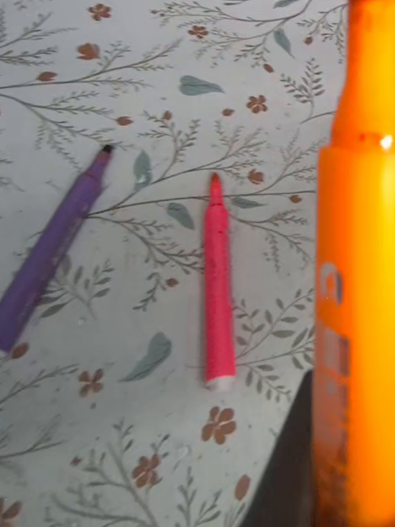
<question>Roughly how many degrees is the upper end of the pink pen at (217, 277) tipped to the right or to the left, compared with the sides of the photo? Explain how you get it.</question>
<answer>Ends: upper (214, 174); lower (220, 392)
Result: 1° left</answer>
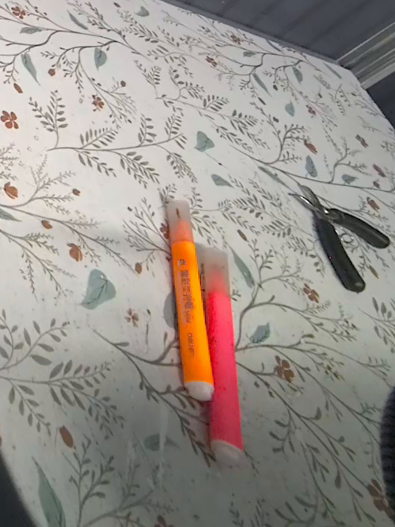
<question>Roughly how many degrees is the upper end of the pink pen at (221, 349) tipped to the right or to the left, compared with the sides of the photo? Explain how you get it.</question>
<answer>Ends: upper (213, 247); lower (230, 466)
Result: 4° left</answer>
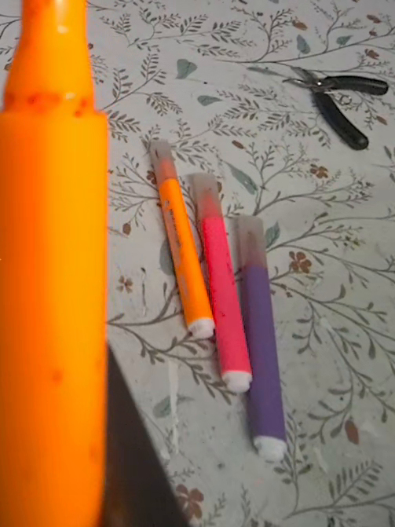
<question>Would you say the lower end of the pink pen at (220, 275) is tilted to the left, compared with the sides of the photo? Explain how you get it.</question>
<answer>Ends: lower (240, 392); upper (203, 173)
Result: no</answer>
